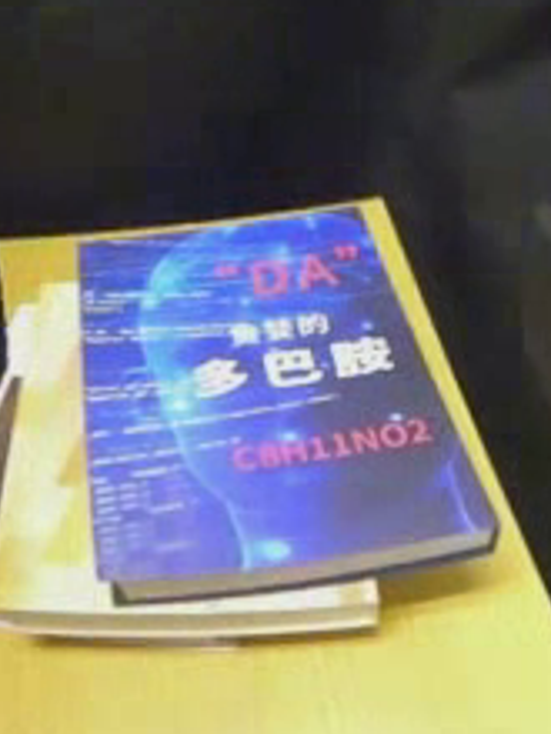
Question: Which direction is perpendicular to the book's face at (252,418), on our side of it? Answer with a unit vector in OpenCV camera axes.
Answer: [-0.13, -0.63, -0.77]

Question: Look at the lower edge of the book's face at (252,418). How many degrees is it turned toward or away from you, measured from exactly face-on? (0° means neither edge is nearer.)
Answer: toward by 36°

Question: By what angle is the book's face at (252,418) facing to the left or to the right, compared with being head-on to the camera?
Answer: left by 10°

